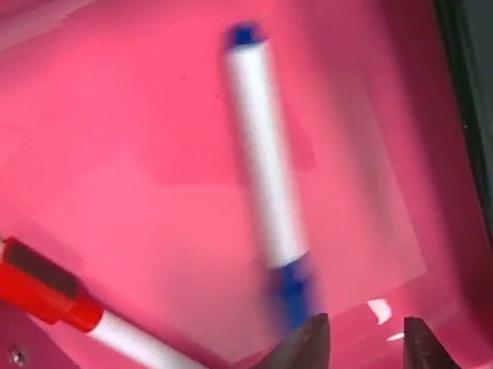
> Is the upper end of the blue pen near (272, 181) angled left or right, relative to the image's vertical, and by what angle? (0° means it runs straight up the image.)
Left by 11°
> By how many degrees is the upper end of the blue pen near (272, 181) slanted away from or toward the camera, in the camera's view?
Toward by 31°
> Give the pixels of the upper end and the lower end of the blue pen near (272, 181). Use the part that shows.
(242, 23) and (301, 327)
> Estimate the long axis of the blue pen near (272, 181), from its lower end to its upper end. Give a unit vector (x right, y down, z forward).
(-0.18, -0.86, -0.48)
